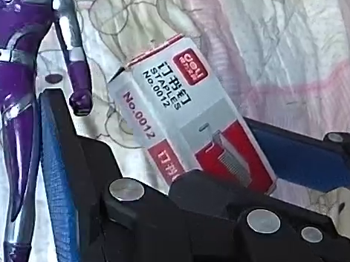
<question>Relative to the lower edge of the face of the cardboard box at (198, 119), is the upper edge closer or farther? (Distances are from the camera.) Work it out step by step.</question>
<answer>Normal (right, down, forward): (0.57, -0.33, -0.75)
Result: Farther.</answer>
